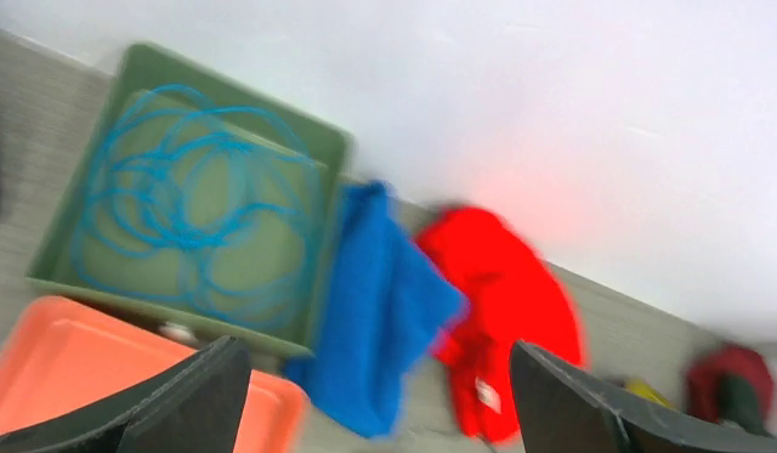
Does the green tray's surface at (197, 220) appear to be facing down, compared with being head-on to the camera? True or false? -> false
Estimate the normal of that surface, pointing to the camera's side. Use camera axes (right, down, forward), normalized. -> (0.46, -0.32, -0.83)
